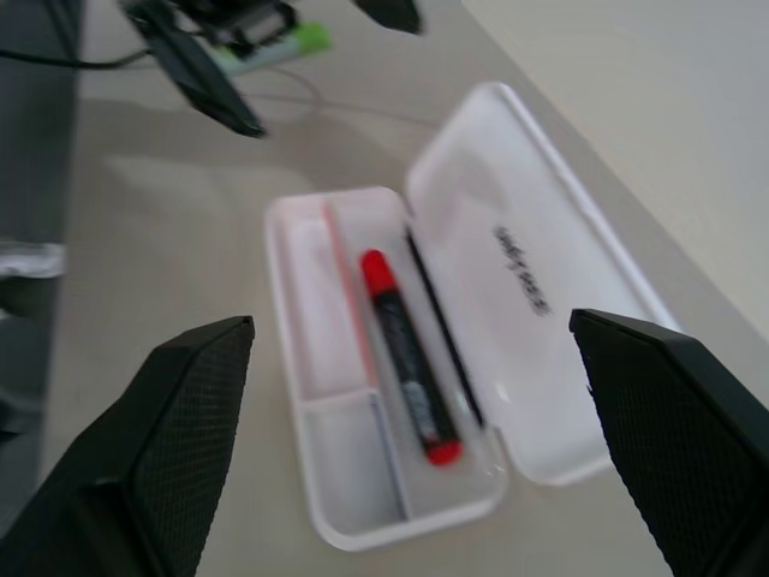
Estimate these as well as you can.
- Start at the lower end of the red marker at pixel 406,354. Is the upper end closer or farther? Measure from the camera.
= Farther.
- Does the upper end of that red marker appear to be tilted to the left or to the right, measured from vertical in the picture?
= To the left.
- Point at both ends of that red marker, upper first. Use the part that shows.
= 368,251 and 447,464
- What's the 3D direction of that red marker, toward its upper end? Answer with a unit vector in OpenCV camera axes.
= [-0.30, -0.79, 0.54]
